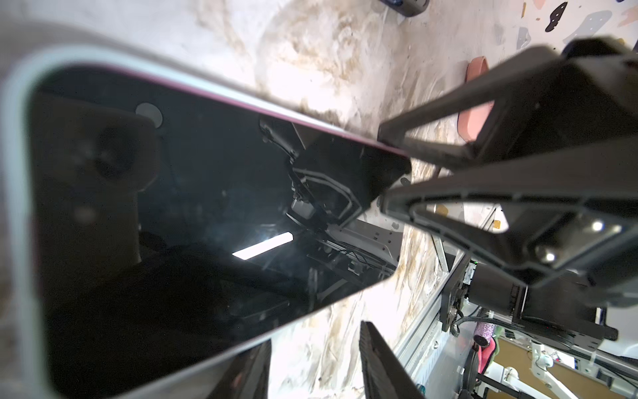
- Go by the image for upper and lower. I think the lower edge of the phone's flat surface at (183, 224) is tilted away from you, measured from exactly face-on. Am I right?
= Yes.
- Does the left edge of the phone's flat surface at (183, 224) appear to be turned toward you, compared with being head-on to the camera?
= Yes.
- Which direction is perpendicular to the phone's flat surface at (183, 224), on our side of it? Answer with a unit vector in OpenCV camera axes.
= x=0.70, y=0.12, z=-0.70
